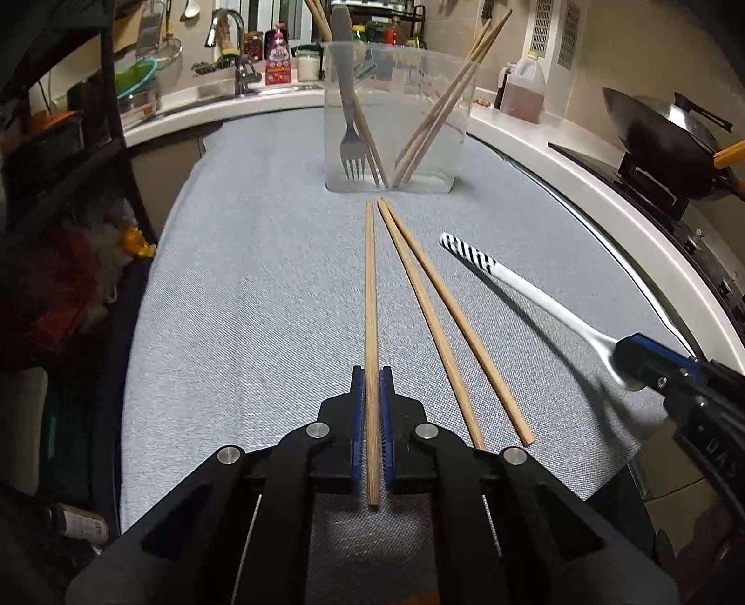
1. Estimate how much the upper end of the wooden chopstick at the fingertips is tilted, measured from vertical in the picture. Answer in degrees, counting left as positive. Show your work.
Ends: upper 370,200; lower 373,507
Result: 1
